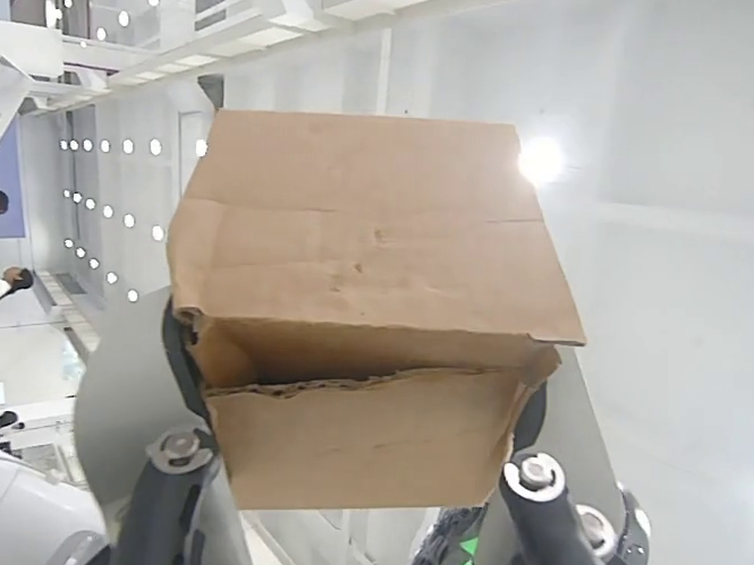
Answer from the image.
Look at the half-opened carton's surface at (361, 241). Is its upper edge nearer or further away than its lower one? further away
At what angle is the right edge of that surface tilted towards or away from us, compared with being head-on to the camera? away by 5°
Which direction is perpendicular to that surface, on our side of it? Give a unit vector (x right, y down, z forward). (0.08, -0.69, -0.72)
